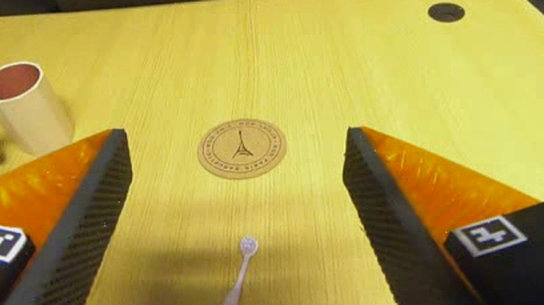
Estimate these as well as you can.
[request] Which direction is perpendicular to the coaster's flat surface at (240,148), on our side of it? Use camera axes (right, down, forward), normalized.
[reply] (-0.10, -0.59, -0.80)
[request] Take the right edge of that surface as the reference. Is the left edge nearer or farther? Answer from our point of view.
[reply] farther
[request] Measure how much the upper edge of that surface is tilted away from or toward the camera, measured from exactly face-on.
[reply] 37° away
